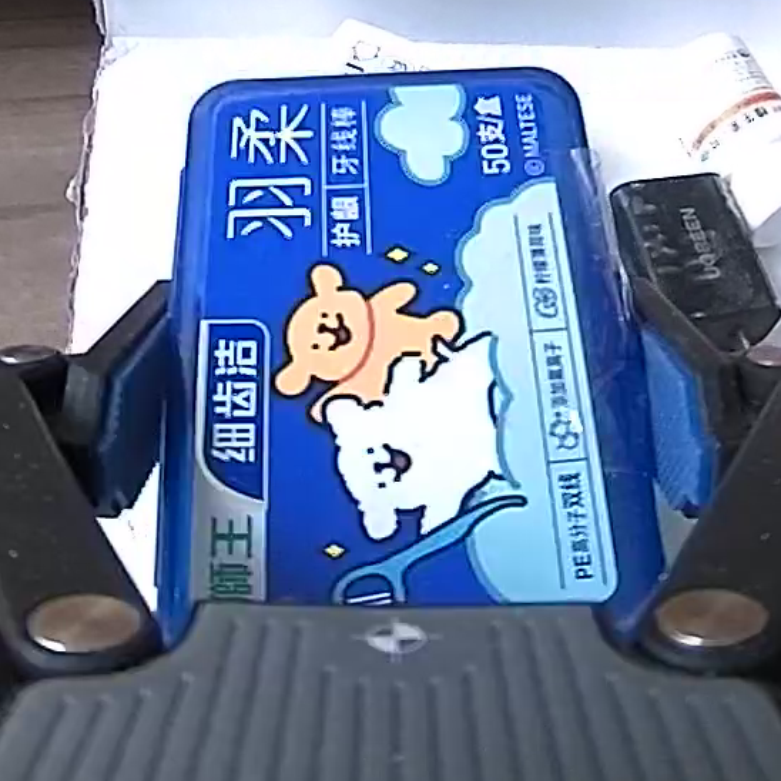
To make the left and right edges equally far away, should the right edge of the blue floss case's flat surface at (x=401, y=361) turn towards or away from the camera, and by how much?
Turn it 1 degree away from the camera
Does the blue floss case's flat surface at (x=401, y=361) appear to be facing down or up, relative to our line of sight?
Up
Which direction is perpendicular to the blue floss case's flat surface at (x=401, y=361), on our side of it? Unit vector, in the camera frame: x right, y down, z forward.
[-0.03, -0.39, -0.92]
